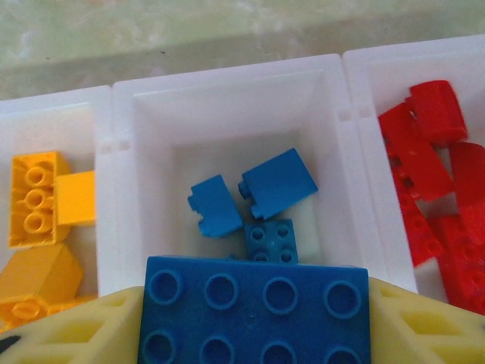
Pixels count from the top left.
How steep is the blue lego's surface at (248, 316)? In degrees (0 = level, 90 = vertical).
3 degrees

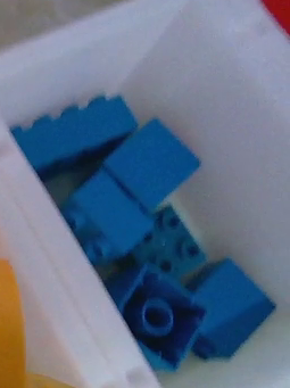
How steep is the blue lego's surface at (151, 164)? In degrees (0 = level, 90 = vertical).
1 degree

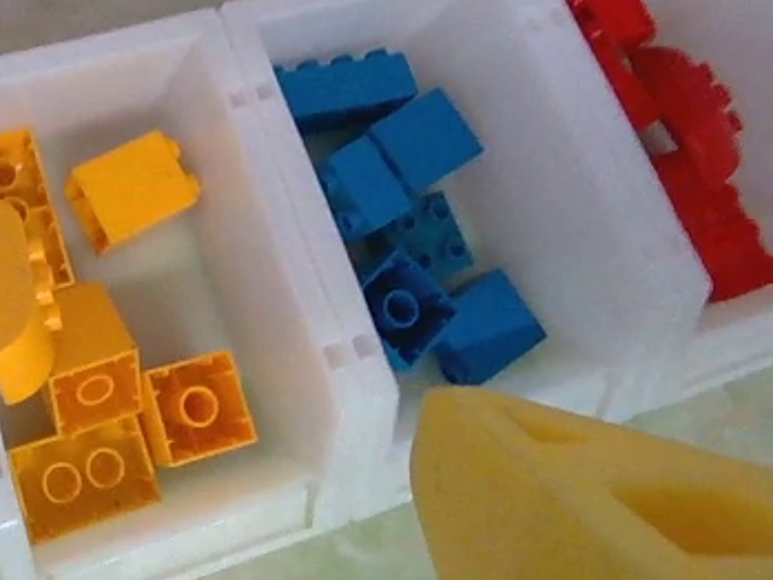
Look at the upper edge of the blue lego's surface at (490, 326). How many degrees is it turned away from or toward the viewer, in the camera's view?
away from the viewer by 7 degrees

